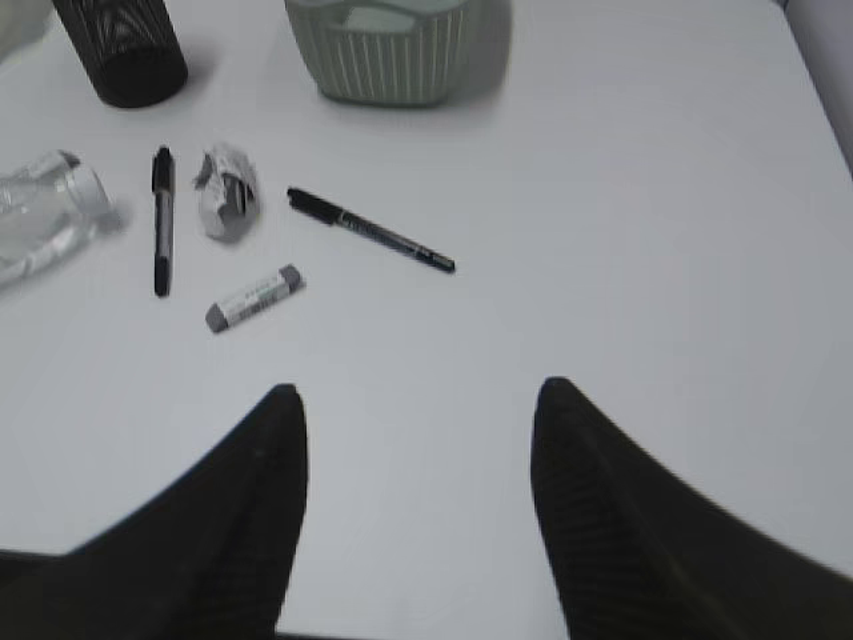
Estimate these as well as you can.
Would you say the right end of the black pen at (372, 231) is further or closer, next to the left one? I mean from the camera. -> closer
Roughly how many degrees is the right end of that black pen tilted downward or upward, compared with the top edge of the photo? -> down by 24°
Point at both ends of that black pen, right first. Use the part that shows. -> (455, 268) and (286, 193)
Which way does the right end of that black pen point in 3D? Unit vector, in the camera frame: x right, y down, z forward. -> (0.87, 0.41, -0.28)
